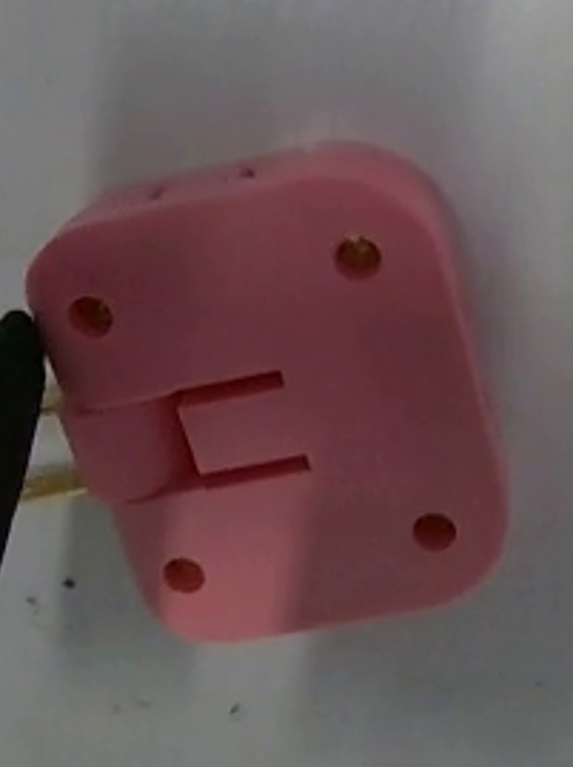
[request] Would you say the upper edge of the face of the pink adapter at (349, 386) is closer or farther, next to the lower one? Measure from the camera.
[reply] closer
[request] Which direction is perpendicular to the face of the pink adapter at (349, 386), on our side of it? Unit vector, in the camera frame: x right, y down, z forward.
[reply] x=-0.15, y=0.43, z=-0.89
